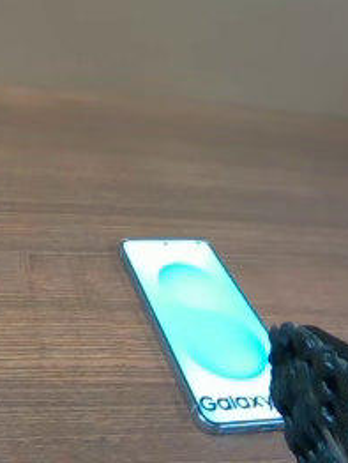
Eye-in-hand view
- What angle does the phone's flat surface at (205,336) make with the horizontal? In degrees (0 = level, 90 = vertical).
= 1 deg
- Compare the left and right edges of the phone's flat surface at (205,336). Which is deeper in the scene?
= right
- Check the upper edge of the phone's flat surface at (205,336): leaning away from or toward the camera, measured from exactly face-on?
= away
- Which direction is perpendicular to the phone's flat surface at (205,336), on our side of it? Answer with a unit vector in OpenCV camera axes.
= [0.28, -0.78, -0.56]
